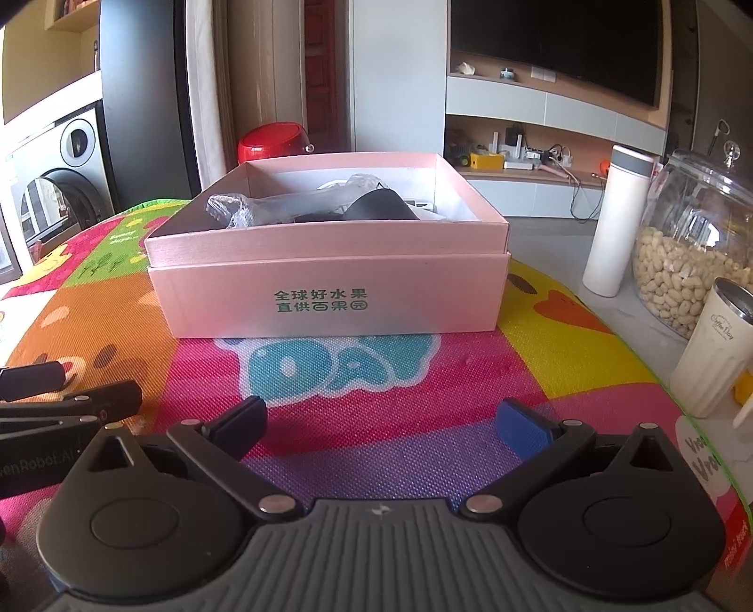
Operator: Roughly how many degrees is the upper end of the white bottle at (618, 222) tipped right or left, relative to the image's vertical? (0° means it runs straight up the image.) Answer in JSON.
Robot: {"direction": "right", "degrees": 16}
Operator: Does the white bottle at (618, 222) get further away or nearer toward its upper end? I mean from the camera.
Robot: nearer
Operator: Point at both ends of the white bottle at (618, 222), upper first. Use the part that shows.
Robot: (636, 151) and (595, 293)
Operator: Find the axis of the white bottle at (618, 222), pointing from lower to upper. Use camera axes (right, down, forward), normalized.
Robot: x=0.01, y=-0.81, z=-0.58
